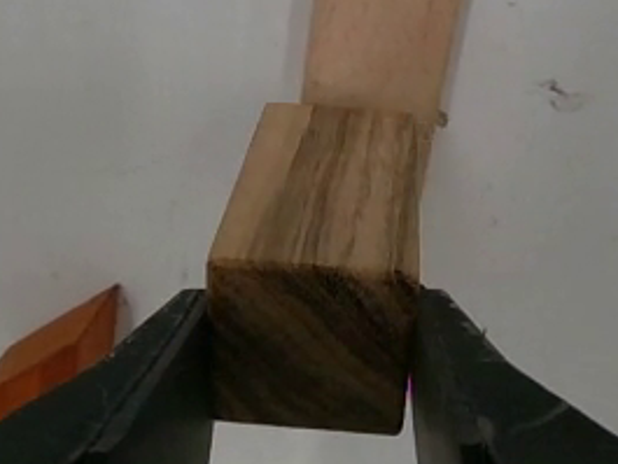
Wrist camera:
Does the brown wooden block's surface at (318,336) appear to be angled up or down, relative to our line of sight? down
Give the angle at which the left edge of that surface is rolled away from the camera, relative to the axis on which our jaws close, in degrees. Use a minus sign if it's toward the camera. 7
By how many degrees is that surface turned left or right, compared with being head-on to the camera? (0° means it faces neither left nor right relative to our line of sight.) 10 degrees left
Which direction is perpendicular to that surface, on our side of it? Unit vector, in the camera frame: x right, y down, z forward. x=-0.15, y=0.50, z=-0.85
